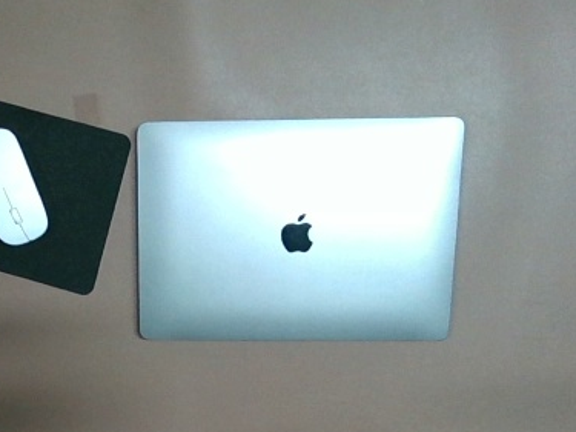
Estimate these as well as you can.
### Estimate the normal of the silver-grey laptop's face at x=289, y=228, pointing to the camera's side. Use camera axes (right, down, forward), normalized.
[0.18, 0.01, -0.98]

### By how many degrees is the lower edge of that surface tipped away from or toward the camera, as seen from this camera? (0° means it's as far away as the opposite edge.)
2 deg away from the camera

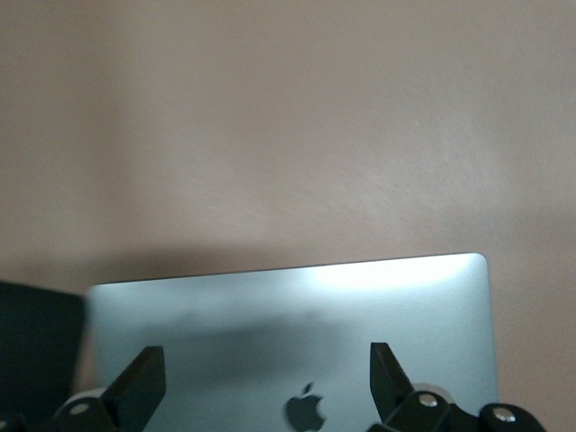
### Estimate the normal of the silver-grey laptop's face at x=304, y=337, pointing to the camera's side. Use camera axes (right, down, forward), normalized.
[0.03, -0.04, -1.00]

